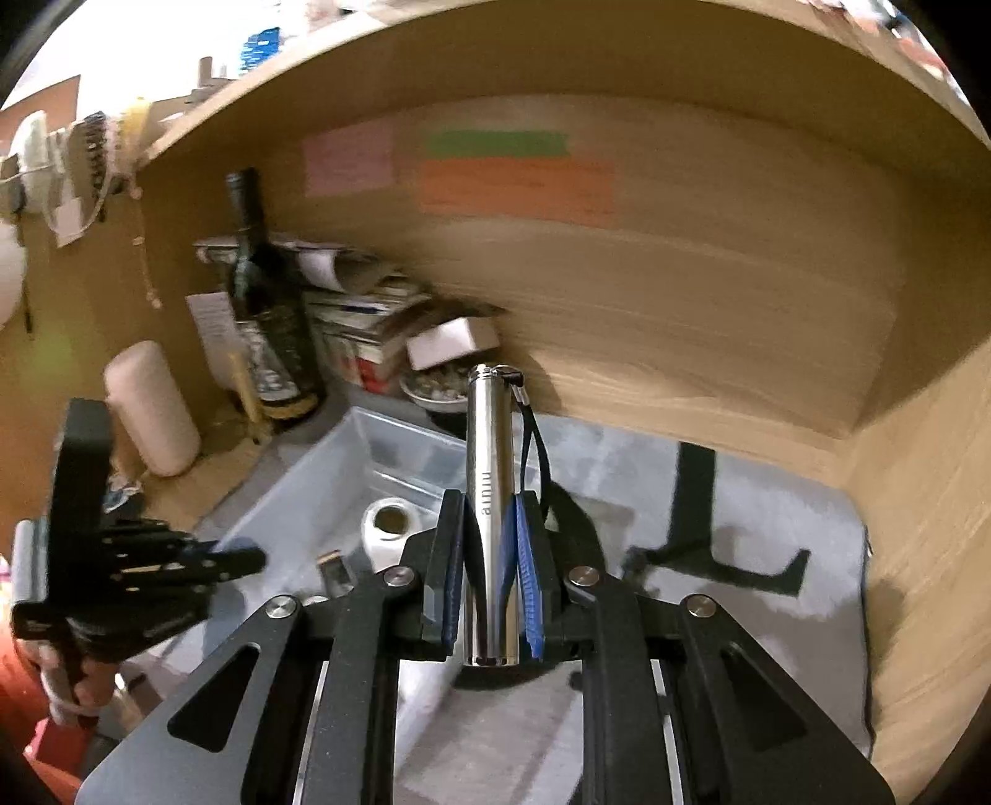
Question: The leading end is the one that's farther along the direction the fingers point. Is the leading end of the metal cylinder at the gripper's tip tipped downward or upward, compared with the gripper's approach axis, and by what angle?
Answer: Upward by 43°

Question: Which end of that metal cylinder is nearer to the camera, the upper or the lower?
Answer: The lower end

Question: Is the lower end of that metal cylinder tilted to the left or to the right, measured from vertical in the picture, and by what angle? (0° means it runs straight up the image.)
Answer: 0°

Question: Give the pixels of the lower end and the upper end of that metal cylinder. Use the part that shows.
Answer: (x=491, y=665) and (x=491, y=364)

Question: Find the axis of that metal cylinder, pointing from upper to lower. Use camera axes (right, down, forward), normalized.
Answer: [0.01, 0.84, -0.55]

